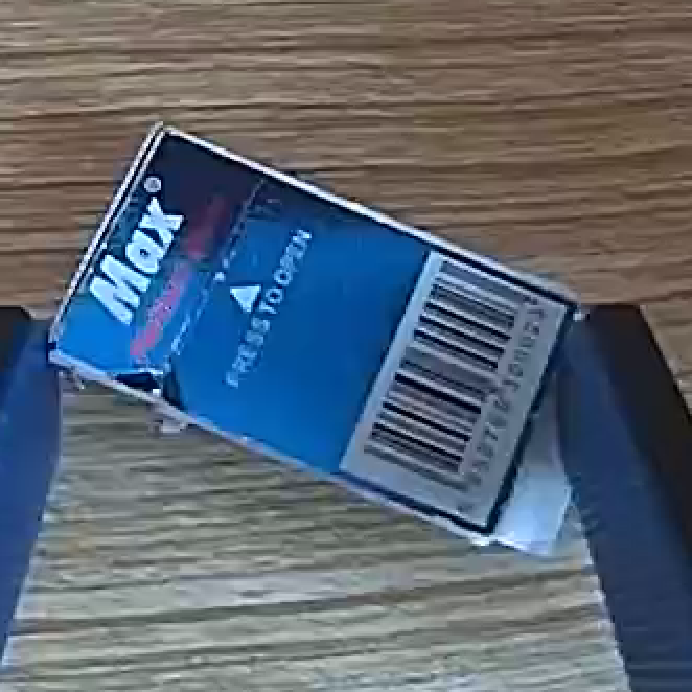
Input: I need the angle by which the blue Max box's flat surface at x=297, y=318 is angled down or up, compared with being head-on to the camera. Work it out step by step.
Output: Normal (right, down, forward): x=0.10, y=-0.25, z=-0.96
Result: Up by 16°
